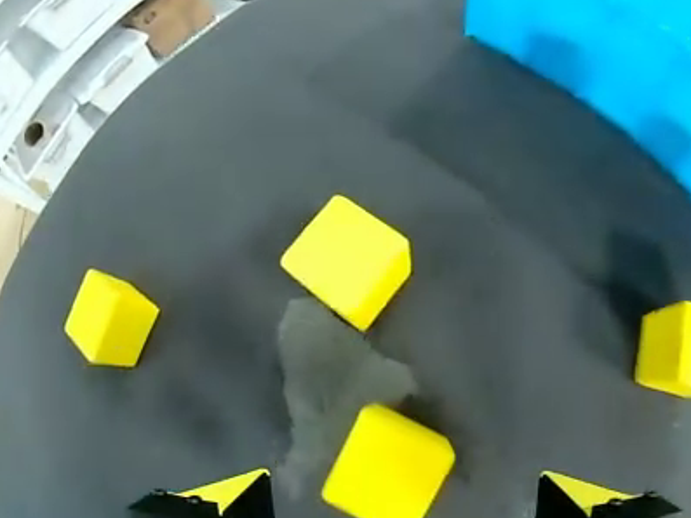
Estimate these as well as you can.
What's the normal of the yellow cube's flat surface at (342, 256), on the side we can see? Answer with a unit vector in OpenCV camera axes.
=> [-0.16, -0.31, -0.94]
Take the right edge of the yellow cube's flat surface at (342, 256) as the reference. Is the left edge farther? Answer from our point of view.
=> yes
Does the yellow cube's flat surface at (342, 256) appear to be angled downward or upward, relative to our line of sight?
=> upward
